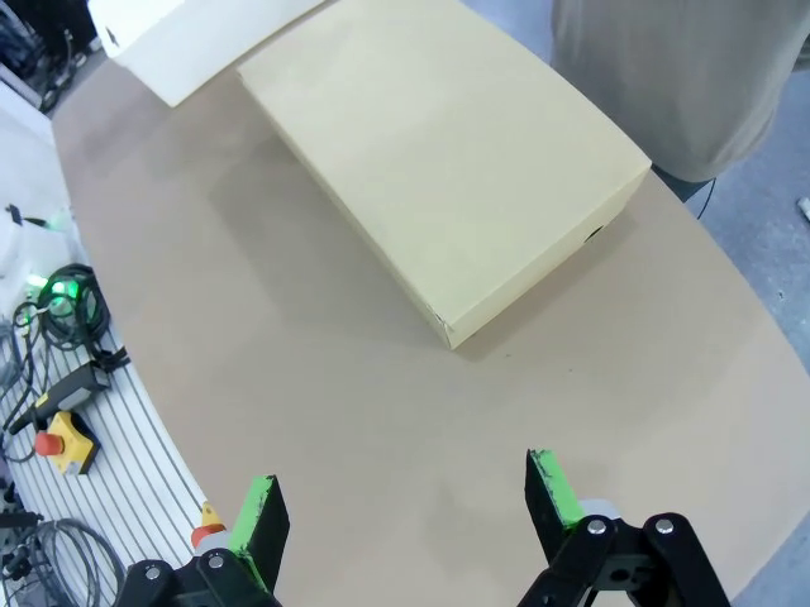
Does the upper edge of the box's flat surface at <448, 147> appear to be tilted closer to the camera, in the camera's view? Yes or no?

No

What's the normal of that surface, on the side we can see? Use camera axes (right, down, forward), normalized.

(-0.15, -0.22, -0.96)

